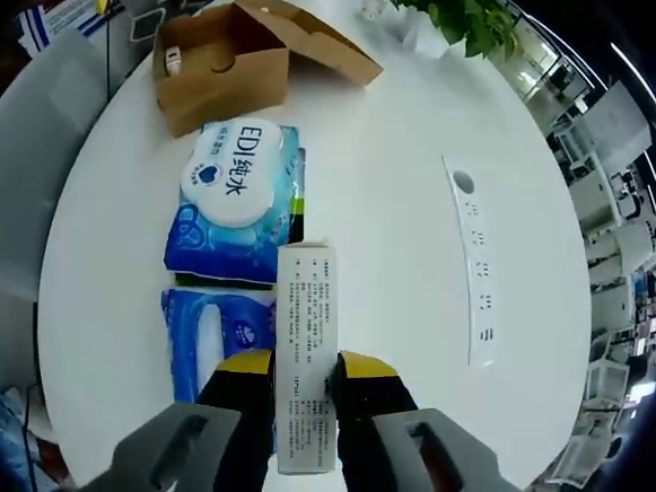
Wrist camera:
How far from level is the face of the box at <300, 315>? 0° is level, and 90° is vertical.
5 deg
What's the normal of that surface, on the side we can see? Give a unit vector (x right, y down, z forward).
[0.13, -0.34, -0.93]
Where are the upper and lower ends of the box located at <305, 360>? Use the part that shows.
<305, 243> and <304, 474>
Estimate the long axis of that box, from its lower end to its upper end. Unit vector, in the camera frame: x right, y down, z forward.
[-0.02, -0.95, 0.30]
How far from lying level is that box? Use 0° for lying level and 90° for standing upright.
1 deg
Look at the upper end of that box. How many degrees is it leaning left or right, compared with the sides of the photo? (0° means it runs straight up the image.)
0 deg
